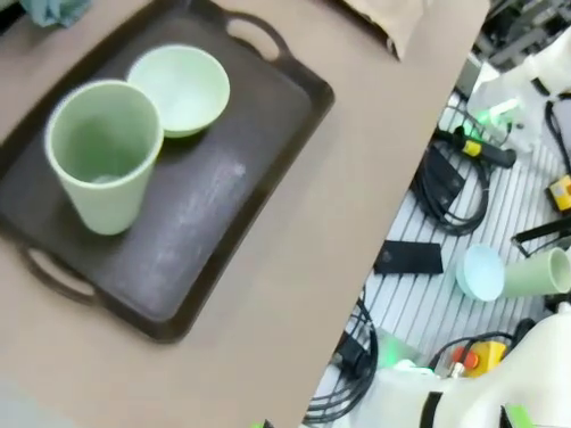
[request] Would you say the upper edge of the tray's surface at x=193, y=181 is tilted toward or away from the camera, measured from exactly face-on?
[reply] Away
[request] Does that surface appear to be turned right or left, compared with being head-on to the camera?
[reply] Right
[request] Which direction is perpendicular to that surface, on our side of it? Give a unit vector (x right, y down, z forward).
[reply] [0.36, -0.30, -0.89]
